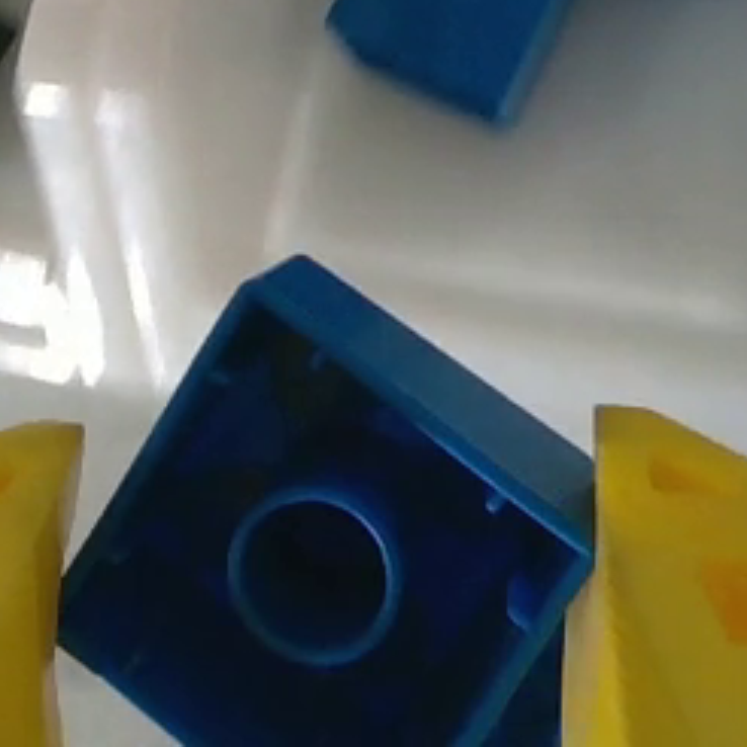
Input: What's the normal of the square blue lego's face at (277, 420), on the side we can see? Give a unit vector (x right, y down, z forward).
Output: x=-0.17, y=0.13, z=-0.98
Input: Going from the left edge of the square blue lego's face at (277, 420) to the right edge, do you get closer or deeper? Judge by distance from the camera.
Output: closer
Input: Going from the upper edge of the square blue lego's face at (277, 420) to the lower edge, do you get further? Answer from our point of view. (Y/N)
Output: Y
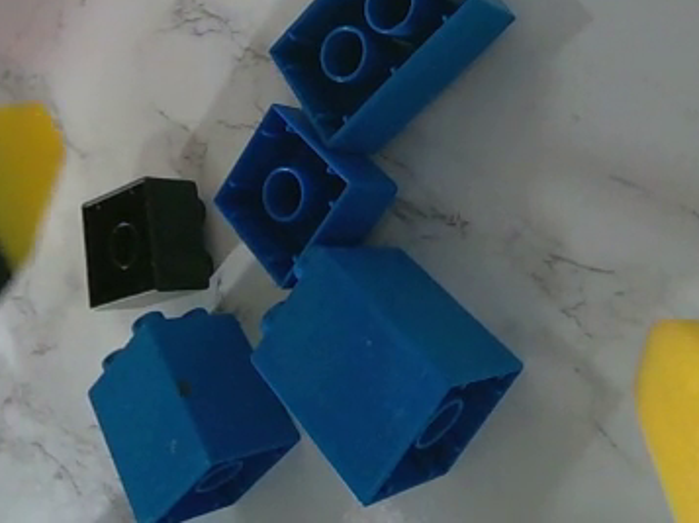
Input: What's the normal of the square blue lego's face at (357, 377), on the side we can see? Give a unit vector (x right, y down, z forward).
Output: x=-0.57, y=0.02, z=-0.82
